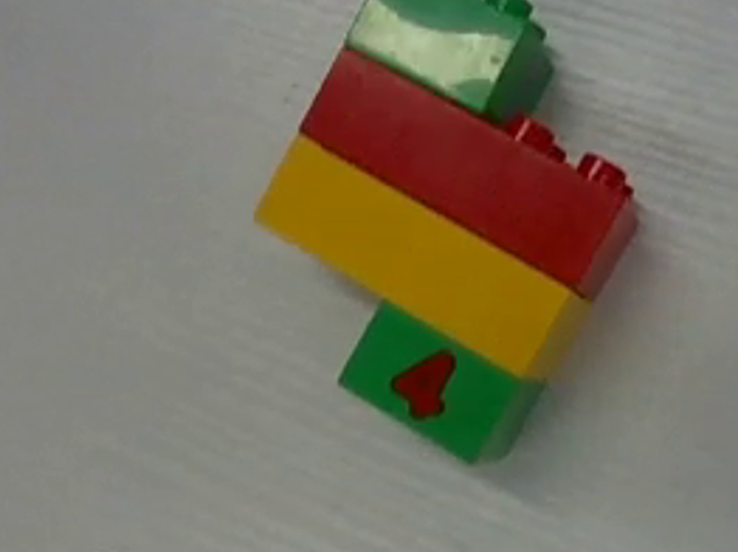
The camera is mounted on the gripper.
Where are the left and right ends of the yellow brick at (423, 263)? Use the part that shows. (276, 175) and (566, 349)
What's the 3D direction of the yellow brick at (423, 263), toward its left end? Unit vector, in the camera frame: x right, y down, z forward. [-0.81, -0.49, 0.32]
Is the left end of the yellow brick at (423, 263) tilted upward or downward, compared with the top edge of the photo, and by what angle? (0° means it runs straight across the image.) Up by 31 degrees.
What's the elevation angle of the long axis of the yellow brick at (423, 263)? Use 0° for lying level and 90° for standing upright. 0 degrees.
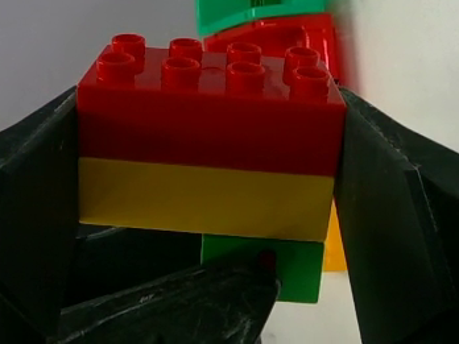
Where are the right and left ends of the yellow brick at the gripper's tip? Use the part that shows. (332, 213) and (75, 189)
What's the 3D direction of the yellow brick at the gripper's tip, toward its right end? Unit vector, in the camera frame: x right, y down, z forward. [1.00, 0.08, -0.02]
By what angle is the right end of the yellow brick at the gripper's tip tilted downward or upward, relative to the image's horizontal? Down by 5 degrees.
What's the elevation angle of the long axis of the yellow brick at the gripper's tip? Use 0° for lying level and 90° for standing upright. 59 degrees.
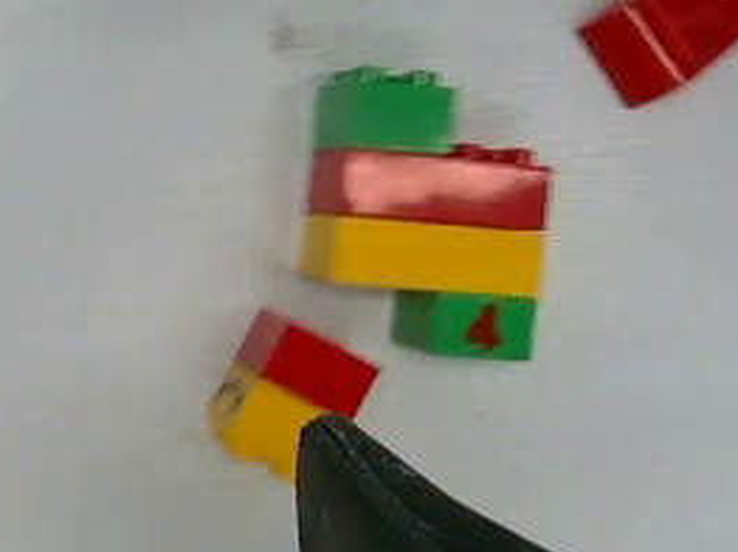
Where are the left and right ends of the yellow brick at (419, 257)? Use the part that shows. (302, 245) and (542, 269)
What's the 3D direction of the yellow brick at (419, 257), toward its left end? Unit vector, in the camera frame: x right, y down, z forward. [-0.93, -0.09, -0.36]
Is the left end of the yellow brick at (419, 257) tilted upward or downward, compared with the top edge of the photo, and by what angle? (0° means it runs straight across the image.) Up by 6 degrees.
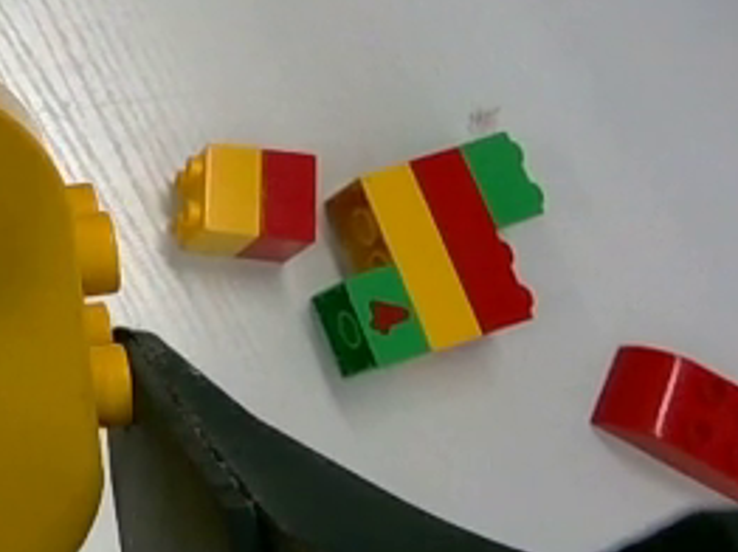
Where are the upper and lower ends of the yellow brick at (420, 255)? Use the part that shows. (383, 170) and (459, 344)
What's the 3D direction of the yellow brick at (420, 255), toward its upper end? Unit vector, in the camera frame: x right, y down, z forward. [-0.36, -0.93, 0.06]
